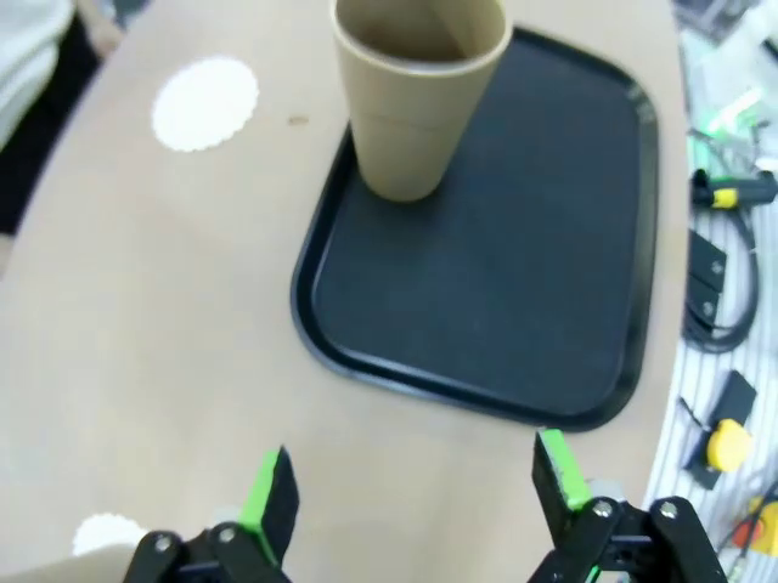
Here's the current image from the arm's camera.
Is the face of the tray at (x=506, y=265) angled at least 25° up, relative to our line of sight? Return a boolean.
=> false
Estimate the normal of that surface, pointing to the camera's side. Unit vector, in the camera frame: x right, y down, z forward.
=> x=0.03, y=-0.21, z=-0.98
